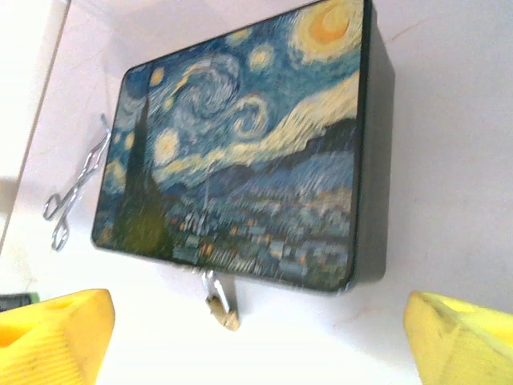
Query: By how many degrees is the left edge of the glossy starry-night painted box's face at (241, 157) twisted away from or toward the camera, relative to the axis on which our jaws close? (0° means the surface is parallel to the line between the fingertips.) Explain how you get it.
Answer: Normal (right, down, forward): (-0.55, -0.18, -0.81)
Line between the fingertips: (1.00, 0.01, 0.00)
Result: Away by 33 degrees.
